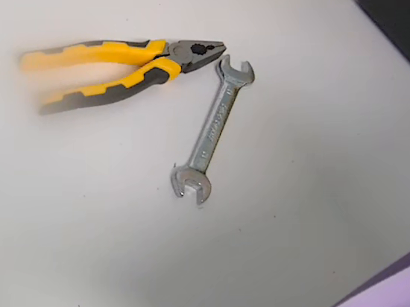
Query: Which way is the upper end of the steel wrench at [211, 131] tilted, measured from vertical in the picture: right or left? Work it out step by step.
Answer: Ends: upper [241, 59]; lower [183, 199]
Result: Right
